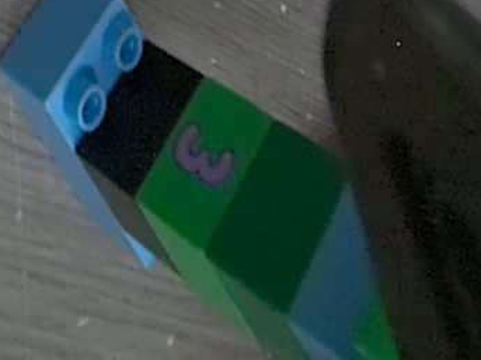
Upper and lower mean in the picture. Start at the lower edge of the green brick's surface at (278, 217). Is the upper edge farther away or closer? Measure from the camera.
farther away
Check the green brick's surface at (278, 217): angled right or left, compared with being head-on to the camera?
left
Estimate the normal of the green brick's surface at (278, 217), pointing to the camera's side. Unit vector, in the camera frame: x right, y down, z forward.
(-0.30, -0.43, -0.85)
